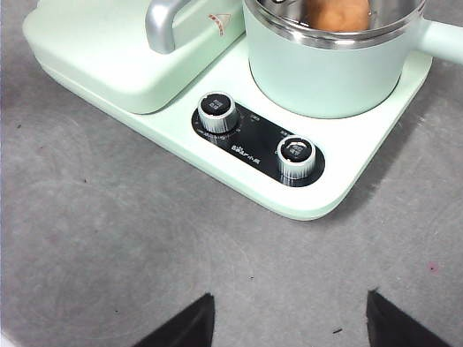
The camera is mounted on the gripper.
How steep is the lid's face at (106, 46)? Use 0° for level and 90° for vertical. 2°
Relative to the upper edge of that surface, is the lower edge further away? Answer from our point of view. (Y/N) N
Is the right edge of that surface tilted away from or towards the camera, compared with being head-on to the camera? towards
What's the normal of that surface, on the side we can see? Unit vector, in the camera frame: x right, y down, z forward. [-0.13, -0.50, -0.85]
